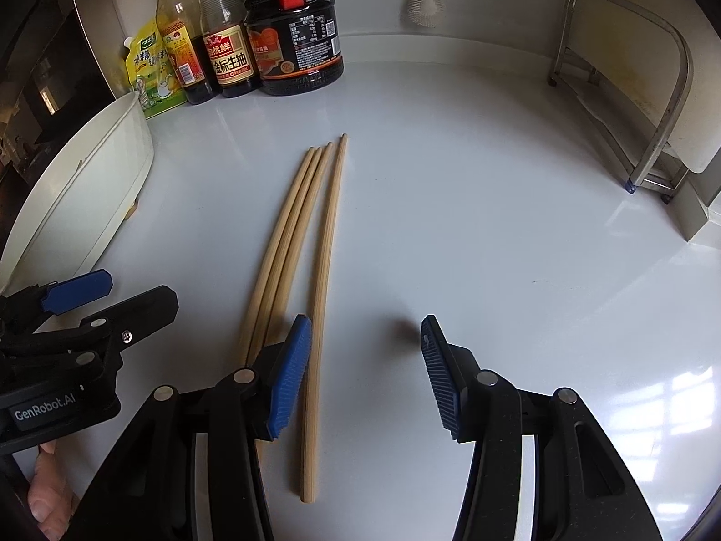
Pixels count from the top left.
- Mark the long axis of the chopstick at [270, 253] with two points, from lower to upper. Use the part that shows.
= [238, 363] and [312, 147]
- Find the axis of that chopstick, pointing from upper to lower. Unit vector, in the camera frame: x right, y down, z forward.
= (-0.14, 0.87, -0.46)
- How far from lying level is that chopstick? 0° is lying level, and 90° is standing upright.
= 0 deg.
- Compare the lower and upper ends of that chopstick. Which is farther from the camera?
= Upper.
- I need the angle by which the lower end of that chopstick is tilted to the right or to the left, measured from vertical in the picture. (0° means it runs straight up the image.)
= 19 deg left.
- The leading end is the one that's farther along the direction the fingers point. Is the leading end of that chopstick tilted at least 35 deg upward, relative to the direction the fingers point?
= Yes.
